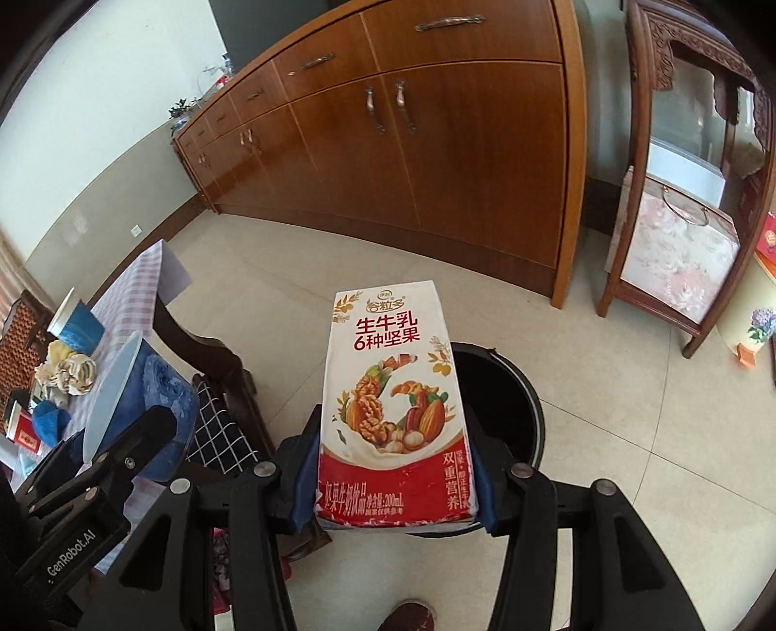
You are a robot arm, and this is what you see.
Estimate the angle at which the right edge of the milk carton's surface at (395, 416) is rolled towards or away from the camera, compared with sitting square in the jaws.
10 degrees towards
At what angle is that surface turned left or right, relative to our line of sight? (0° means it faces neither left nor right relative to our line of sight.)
11 degrees left
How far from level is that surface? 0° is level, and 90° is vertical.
5 degrees
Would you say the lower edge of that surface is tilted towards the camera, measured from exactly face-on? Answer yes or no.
Yes
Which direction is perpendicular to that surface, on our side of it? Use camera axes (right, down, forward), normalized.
[-0.19, -0.69, -0.70]
